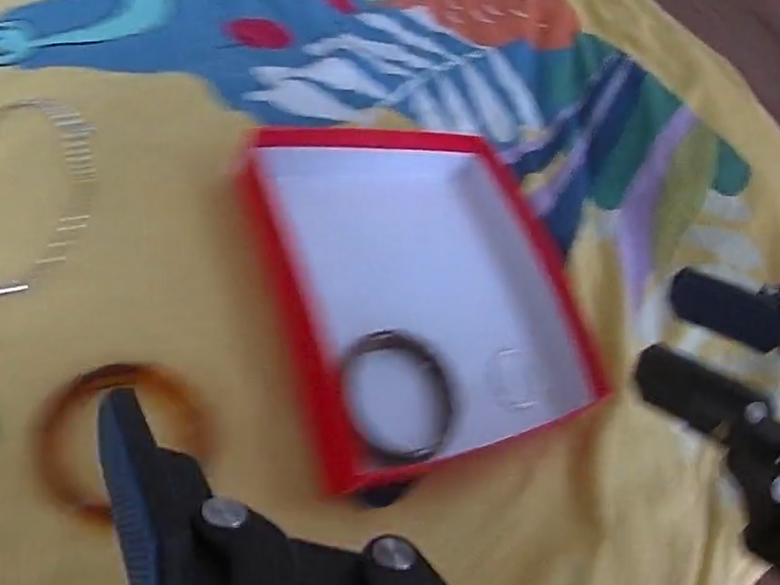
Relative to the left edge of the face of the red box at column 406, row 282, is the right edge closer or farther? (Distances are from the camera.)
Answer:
farther
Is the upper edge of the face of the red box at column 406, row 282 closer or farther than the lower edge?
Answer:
farther
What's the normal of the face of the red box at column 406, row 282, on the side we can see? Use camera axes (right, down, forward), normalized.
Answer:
[0.45, -0.55, -0.70]
